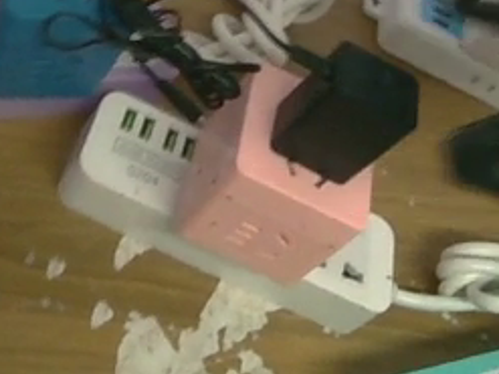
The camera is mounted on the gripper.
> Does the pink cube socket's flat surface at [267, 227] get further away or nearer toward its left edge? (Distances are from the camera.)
Further away.
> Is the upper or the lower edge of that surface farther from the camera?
Lower.
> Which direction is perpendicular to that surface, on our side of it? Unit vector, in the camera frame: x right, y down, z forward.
(-0.16, 0.81, -0.56)
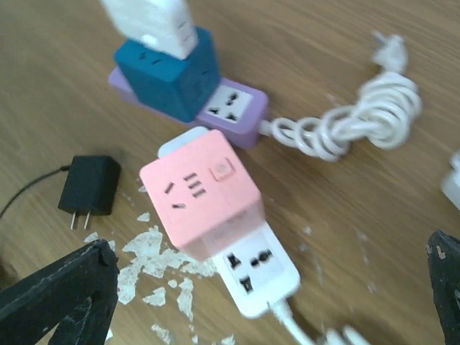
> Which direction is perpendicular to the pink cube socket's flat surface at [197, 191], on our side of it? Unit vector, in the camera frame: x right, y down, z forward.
(-0.16, -0.37, -0.91)
